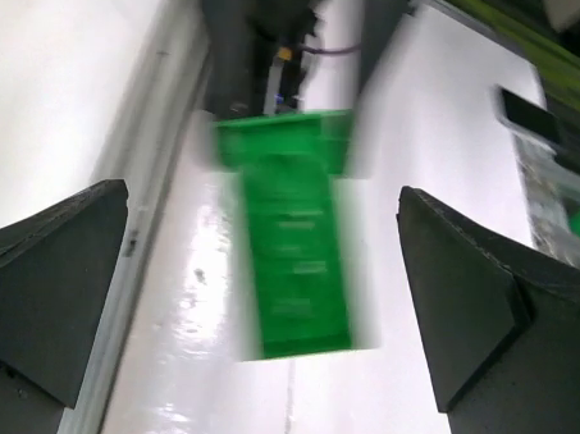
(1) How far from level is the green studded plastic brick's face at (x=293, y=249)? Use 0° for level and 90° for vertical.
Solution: 40°
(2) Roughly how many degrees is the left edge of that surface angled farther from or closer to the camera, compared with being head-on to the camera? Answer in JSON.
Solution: {"direction": "none", "degrees": 0}
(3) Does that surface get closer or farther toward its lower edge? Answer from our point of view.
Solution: Farther
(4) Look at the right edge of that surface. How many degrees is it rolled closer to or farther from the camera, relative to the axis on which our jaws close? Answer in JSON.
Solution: {"direction": "closer", "degrees": 2}
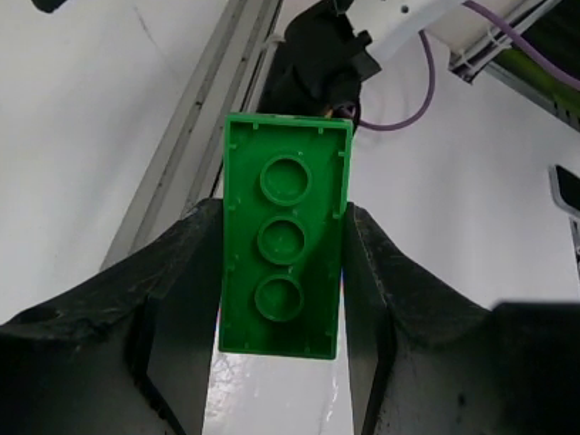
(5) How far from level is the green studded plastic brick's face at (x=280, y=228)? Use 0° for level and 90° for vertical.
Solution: 52°
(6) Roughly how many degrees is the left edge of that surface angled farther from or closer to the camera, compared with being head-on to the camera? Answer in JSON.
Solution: {"direction": "farther", "degrees": 4}
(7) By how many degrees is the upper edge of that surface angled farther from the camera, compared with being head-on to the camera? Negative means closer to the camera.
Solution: -17
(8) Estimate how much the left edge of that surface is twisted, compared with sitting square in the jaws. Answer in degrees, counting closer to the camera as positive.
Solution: -1
